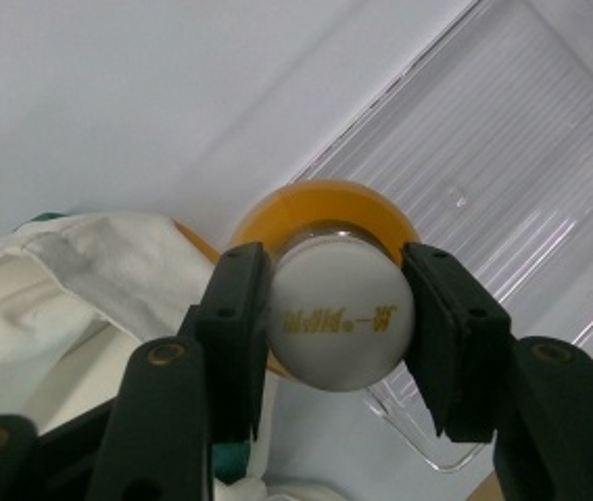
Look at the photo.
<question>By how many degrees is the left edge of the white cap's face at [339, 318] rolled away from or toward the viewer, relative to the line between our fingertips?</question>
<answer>Toward by 1 deg.</answer>
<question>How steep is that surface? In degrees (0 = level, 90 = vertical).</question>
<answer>4 deg.</answer>
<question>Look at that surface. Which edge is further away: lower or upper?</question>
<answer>Lower.</answer>
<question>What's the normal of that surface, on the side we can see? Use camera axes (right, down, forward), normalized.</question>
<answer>x=0.03, y=0.08, z=-1.00</answer>
